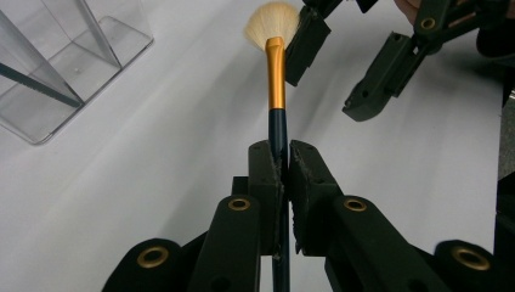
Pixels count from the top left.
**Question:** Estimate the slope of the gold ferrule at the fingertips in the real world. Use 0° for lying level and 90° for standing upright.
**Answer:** 11°

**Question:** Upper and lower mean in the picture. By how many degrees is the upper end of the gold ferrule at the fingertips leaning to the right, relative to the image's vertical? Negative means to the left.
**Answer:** -1

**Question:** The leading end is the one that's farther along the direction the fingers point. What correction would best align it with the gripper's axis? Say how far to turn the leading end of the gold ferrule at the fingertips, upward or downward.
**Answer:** turn it 59° downward

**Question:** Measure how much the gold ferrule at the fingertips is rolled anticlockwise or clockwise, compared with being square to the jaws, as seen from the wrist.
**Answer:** 0°

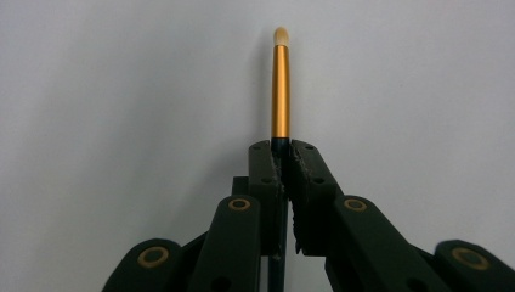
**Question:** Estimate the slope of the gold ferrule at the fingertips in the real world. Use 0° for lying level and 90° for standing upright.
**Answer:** 4°

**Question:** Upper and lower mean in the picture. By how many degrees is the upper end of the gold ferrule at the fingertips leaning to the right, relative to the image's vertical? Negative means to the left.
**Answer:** 1

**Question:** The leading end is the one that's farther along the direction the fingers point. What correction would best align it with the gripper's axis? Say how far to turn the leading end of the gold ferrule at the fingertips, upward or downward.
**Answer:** turn it 69° downward

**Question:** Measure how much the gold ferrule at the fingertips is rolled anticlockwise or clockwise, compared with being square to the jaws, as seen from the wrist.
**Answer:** 1° clockwise

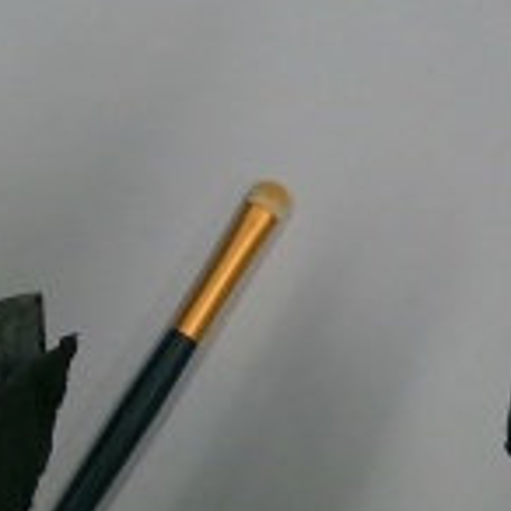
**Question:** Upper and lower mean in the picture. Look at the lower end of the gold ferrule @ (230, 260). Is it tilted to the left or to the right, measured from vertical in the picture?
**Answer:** to the left

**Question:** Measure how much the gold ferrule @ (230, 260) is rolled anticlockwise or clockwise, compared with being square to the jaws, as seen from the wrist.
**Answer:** 35° clockwise

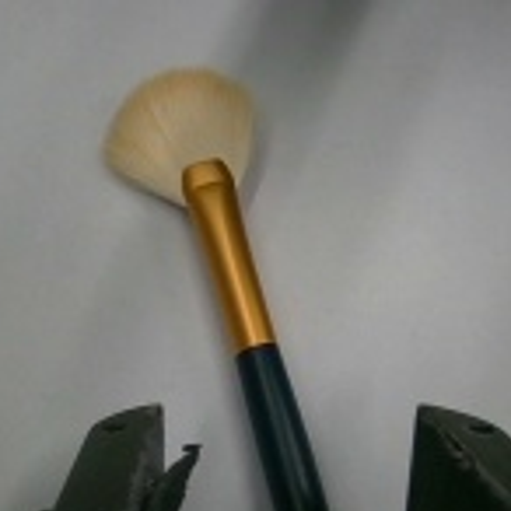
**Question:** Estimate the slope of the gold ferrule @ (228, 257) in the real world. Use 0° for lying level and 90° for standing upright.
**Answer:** 0°

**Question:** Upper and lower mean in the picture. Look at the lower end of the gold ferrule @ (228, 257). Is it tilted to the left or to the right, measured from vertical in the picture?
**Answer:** to the right

